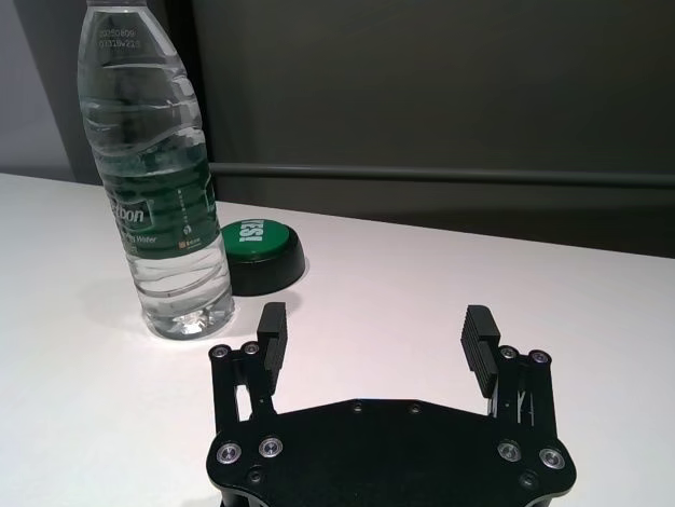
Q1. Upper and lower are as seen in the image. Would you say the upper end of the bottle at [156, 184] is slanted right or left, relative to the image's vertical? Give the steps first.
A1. Ends: upper [113, 0]; lower [193, 337]
Result: left

